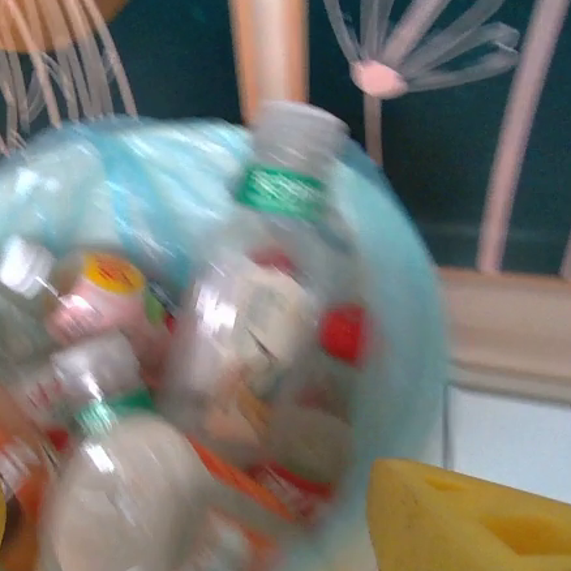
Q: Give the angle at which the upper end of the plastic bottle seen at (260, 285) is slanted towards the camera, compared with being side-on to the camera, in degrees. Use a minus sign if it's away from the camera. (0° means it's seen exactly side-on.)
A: -14
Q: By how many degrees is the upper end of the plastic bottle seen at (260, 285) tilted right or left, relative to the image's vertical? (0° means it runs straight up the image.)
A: Right by 13 degrees.
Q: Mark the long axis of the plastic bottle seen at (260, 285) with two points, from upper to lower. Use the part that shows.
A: (301, 104) and (219, 459)
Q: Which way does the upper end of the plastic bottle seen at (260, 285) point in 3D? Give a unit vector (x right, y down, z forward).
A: x=0.20, y=-0.95, z=0.22
